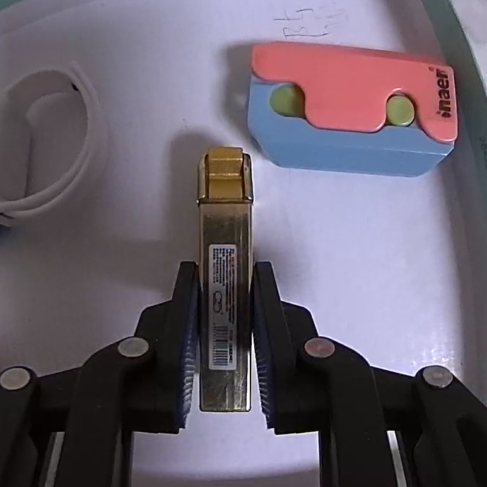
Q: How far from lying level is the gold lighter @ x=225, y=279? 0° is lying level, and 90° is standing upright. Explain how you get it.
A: Ends: upper x=226, y=146; lower x=224, y=411
Axis, lower to upper (right, down, forward): x=0.00, y=-1.00, z=0.04
Up: x=-0.07, y=0.03, z=-1.00
Result: 4 degrees
